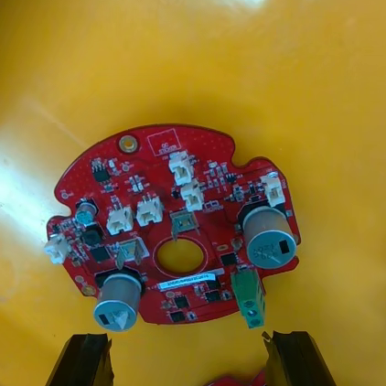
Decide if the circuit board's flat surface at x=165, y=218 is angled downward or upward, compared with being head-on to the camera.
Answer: downward
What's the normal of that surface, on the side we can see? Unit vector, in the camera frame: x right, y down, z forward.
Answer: x=-0.01, y=0.50, z=-0.86
